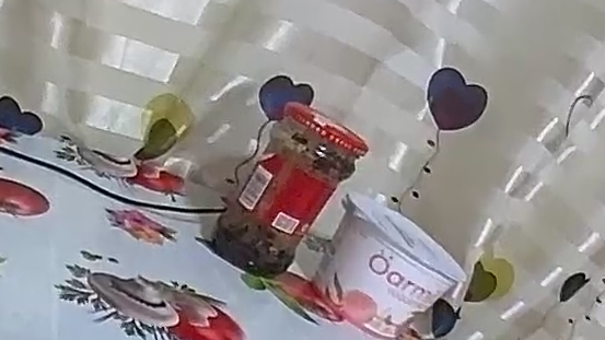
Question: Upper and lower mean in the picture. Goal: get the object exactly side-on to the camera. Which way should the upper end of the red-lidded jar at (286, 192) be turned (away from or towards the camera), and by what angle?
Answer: turn it 13 degrees away from the camera

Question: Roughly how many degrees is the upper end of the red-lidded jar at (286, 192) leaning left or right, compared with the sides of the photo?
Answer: 32 degrees right

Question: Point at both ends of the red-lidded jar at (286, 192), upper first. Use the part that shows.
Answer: (332, 118) and (240, 267)

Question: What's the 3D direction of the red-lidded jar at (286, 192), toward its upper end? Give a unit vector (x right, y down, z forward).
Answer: (0.50, -0.85, -0.18)

